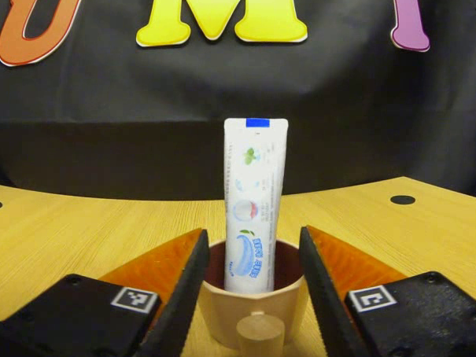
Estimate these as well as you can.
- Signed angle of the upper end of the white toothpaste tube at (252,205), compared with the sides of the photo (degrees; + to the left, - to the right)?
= -4
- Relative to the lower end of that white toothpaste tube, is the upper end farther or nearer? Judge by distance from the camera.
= nearer
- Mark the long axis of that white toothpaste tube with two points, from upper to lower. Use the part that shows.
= (258,117) and (247,293)
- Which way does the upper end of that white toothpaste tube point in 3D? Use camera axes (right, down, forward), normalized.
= [0.06, -0.99, -0.11]
